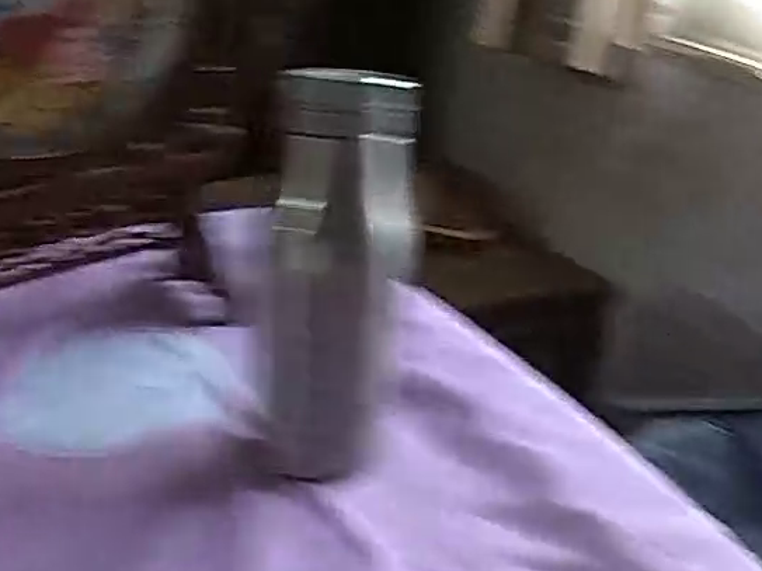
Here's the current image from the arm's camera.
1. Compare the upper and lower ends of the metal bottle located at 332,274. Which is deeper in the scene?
The lower end
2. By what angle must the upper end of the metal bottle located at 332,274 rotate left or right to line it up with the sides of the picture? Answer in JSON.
{"turn": "left", "degrees": 8}
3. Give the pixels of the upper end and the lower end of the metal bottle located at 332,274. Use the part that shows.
363,71 and 307,482
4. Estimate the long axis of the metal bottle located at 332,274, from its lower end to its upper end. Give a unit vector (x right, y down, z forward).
(0.14, -0.95, -0.27)
